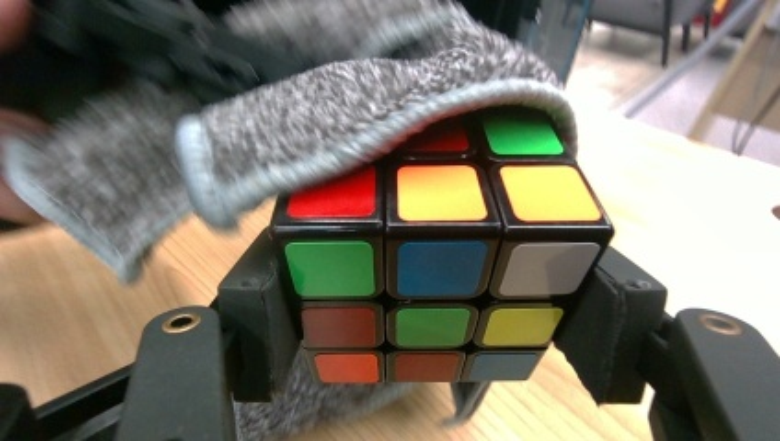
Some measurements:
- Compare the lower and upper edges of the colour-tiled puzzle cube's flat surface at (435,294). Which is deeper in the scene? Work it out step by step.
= Normal (right, down, forward): x=0.02, y=0.64, z=-0.77
Result: Lower
